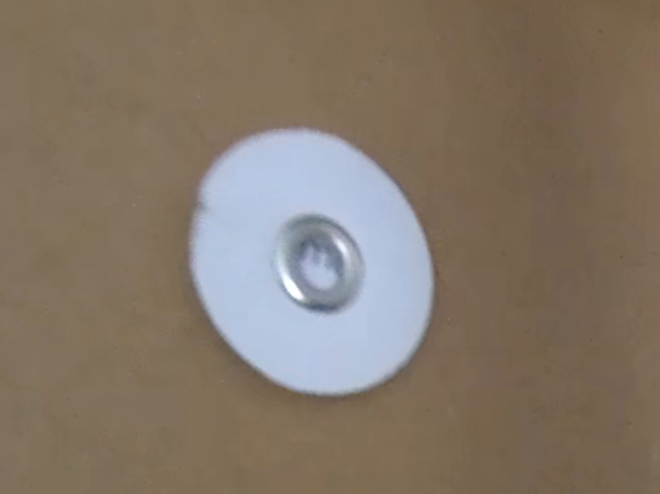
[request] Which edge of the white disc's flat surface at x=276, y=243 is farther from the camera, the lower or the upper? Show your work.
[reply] Normal (right, down, forward): x=0.15, y=-0.31, z=-0.94
Result: the upper edge
